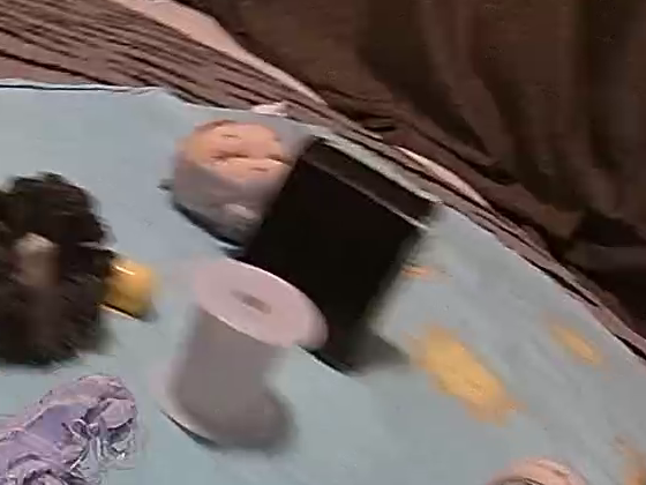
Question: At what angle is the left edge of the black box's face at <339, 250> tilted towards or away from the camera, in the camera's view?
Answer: away by 14 deg

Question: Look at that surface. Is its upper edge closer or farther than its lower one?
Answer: farther

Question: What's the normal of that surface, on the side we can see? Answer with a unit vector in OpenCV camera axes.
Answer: [-0.27, -0.18, -0.95]

